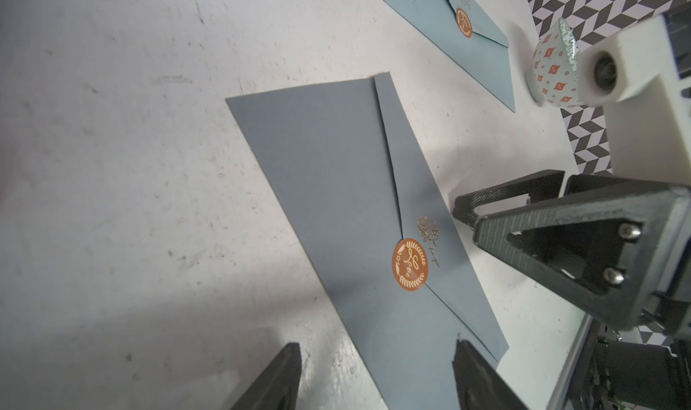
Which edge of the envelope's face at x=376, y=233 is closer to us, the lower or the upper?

the lower edge

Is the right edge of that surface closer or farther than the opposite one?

farther

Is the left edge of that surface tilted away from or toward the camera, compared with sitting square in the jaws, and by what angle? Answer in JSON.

{"direction": "toward", "degrees": 35}

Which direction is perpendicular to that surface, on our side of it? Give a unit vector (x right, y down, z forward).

x=0.51, y=-0.22, z=-0.83

